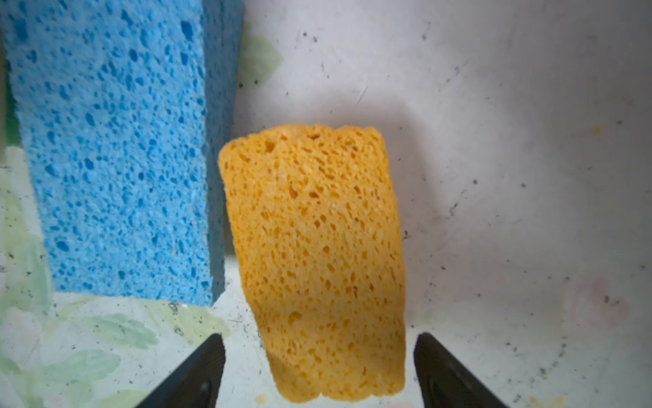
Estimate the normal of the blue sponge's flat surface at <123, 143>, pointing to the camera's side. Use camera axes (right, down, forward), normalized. x=-0.04, y=0.19, z=-0.98
